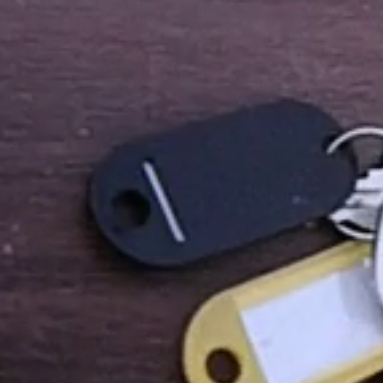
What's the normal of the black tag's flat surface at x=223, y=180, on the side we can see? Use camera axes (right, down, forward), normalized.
[0.30, -0.38, -0.87]
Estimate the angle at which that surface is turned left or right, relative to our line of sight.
Right by 21 degrees.
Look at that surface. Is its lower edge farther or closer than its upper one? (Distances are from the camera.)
Closer.
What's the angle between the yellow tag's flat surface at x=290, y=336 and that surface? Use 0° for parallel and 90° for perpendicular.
5 degrees.
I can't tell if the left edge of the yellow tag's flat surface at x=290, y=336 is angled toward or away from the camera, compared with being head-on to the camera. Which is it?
Toward the camera.
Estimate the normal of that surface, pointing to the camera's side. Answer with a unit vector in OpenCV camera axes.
[0.29, -0.30, -0.91]
